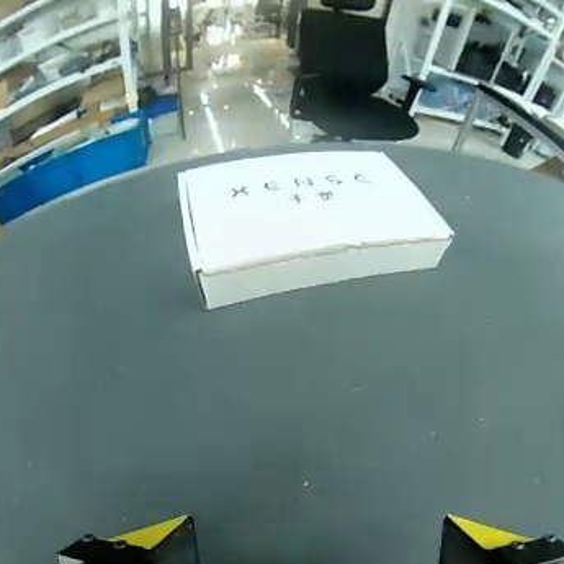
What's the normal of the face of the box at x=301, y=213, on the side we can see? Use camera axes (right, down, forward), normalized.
x=0.03, y=-0.66, z=-0.75
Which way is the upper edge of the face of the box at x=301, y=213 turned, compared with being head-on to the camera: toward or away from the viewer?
Away from the viewer.
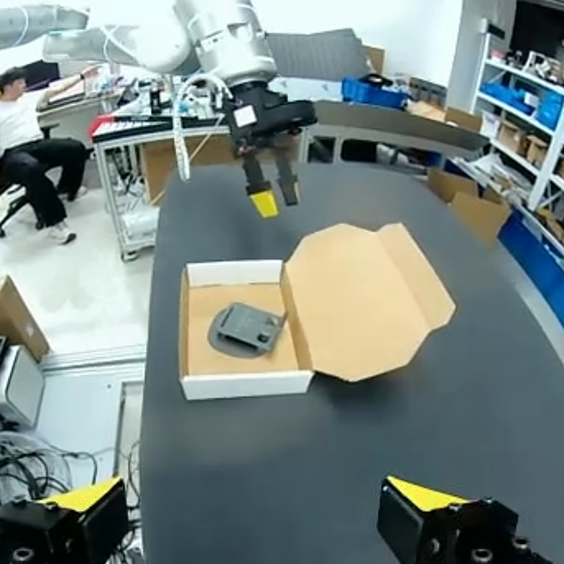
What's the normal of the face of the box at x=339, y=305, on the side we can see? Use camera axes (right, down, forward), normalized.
x=-0.30, y=-0.67, z=-0.68
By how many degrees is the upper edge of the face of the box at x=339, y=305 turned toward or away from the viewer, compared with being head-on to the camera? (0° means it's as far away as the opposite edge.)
Away from the viewer by 39 degrees.
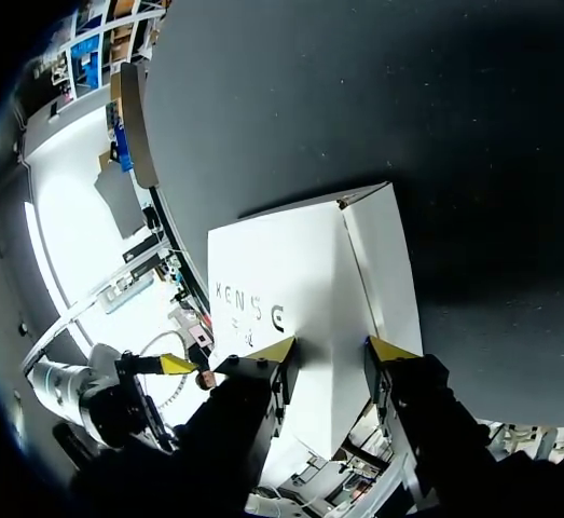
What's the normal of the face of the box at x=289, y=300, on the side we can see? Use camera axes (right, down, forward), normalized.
x=-0.82, y=0.06, z=-0.58
